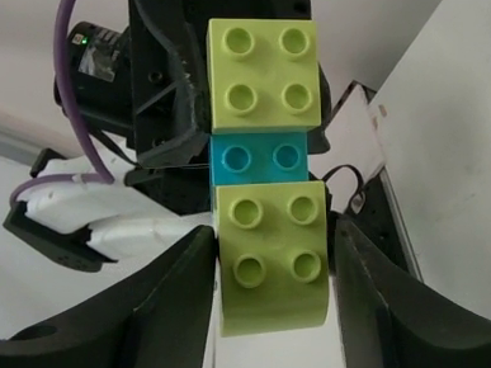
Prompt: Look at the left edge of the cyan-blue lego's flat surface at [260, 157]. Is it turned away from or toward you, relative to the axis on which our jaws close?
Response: toward

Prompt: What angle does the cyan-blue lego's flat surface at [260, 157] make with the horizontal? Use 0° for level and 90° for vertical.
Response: 79°

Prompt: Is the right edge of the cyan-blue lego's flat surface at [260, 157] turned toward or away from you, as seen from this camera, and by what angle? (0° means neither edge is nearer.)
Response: away by 6°

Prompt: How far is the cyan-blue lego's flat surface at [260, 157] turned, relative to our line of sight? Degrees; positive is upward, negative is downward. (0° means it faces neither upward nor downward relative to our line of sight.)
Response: 5

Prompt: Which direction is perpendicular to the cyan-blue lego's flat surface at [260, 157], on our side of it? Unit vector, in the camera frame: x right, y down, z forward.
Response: x=0.07, y=-0.04, z=-1.00

